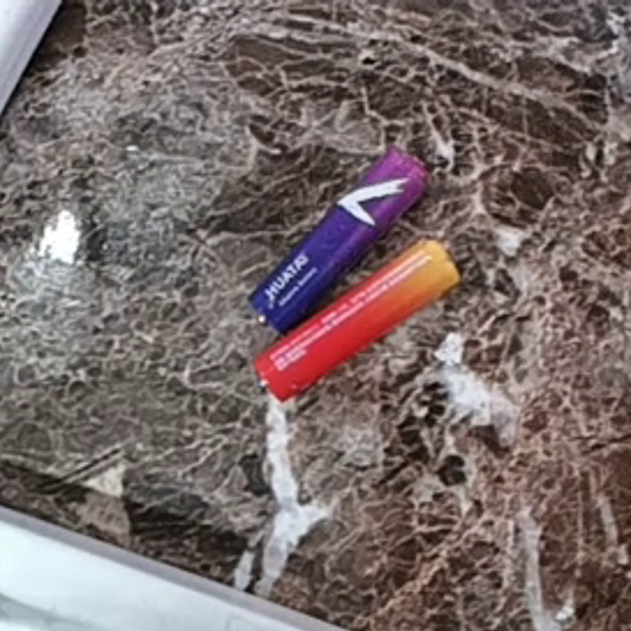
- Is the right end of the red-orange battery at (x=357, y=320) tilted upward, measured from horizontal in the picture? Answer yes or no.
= yes
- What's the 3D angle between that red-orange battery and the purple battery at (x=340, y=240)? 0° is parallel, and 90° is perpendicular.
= 9°
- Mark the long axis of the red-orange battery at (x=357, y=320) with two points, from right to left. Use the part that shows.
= (x=449, y=255) and (x=265, y=385)
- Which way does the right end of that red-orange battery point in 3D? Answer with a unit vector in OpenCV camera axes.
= [0.81, -0.58, -0.03]
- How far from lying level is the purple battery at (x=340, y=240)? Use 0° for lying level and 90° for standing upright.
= 1°
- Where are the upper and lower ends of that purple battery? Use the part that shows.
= (x=417, y=160) and (x=264, y=319)
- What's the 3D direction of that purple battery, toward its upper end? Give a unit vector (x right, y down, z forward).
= [0.71, -0.71, 0.00]
